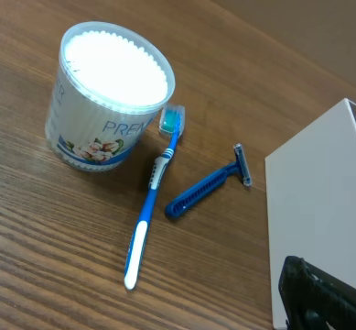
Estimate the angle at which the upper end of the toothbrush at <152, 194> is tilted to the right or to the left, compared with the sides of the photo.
17 degrees right
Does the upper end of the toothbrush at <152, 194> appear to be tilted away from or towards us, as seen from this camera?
away
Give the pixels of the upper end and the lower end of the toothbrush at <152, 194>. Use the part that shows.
<180, 105> and <123, 287>
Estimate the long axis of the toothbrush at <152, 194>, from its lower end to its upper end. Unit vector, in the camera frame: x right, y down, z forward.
(0.19, -0.73, 0.65)
